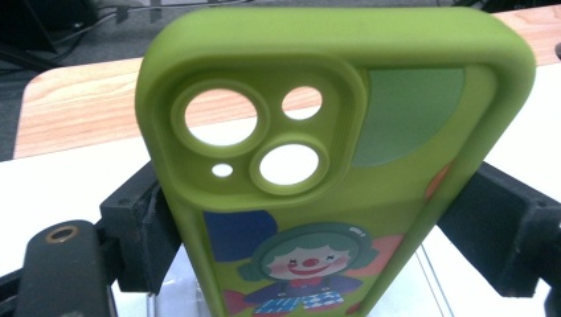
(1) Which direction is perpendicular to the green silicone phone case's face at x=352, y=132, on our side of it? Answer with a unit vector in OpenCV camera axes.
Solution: [0.11, 0.64, -0.76]
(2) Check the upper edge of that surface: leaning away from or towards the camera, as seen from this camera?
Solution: Towards.
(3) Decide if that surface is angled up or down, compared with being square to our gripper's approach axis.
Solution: Down.
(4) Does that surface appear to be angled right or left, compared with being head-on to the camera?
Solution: Right.
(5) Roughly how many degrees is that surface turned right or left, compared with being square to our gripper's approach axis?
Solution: 7° right.
